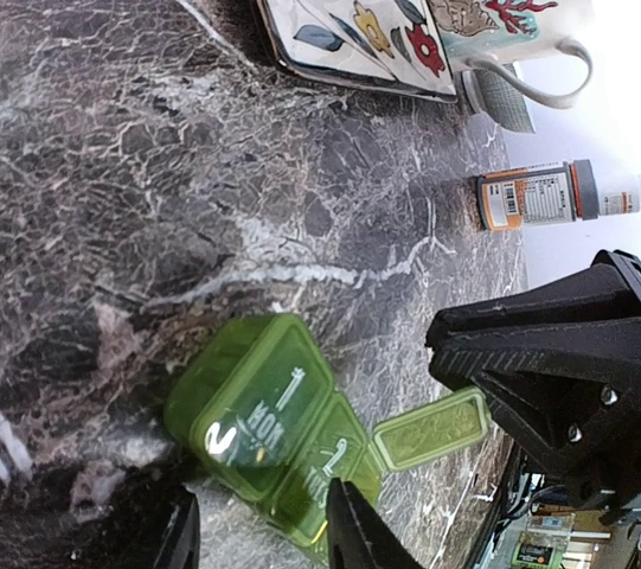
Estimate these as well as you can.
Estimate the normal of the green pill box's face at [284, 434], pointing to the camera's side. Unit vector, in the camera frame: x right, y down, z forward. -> [0.76, -0.07, -0.64]
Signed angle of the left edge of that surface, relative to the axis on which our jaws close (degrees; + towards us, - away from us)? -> 41
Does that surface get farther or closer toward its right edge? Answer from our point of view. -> farther
